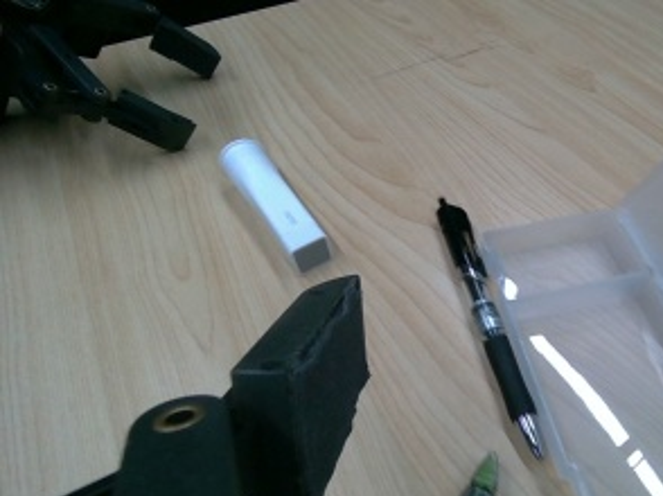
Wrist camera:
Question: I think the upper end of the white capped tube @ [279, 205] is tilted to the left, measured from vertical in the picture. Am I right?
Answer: Yes

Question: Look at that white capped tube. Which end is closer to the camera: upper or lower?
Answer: Lower

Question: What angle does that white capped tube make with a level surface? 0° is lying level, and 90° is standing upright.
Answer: 3 degrees

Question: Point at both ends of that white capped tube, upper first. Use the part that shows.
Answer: [230, 142] and [323, 263]

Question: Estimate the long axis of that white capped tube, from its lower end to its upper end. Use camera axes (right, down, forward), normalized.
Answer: [-0.48, -0.63, 0.61]

